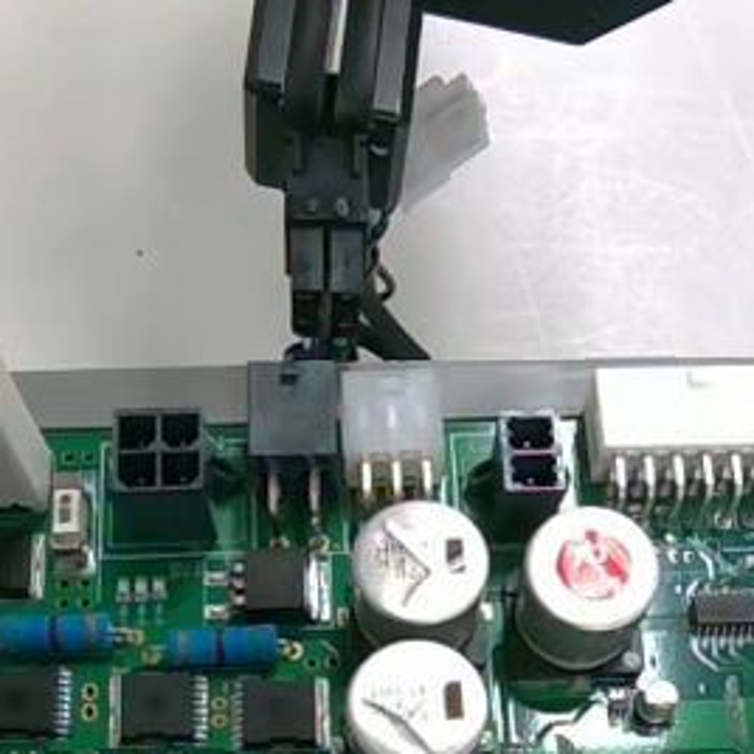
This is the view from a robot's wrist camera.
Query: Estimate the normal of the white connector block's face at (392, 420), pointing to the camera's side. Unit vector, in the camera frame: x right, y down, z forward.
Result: x=0.06, y=-0.56, z=-0.83
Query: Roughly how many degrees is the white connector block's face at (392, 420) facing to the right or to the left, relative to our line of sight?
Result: 5 degrees right
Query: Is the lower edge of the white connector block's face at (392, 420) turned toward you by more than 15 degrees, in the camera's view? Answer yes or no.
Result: Yes
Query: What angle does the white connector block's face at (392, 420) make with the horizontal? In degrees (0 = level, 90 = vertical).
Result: 3 degrees
